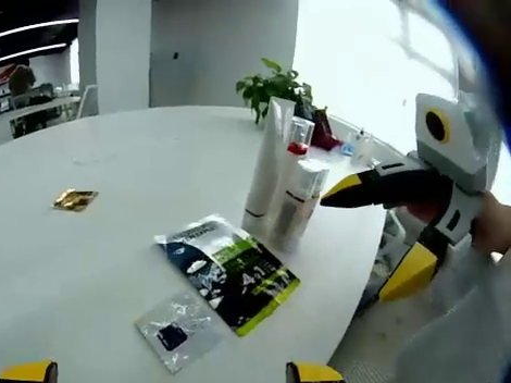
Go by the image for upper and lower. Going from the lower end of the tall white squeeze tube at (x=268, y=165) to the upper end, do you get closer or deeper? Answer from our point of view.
Closer.

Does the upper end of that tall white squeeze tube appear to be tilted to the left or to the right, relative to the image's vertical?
Right.

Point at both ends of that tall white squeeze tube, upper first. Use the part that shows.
(x=283, y=98) and (x=248, y=232)

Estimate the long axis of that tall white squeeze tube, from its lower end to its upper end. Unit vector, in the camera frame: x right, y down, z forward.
(0.26, -0.87, -0.41)

